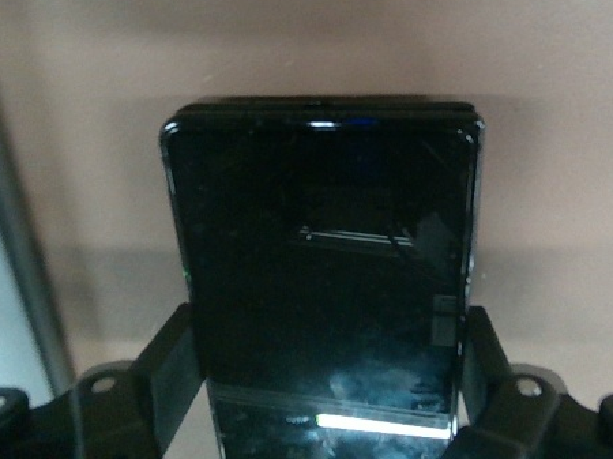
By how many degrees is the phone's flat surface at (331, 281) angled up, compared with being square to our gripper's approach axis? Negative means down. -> -14
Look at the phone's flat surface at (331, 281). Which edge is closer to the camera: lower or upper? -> Upper.
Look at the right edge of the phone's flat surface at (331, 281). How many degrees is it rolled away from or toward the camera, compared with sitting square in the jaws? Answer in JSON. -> {"direction": "toward", "degrees": 5}
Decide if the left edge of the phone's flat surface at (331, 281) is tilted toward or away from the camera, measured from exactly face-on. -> Away.
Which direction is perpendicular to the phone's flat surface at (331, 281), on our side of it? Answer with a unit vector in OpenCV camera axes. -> [-0.18, 0.50, -0.84]
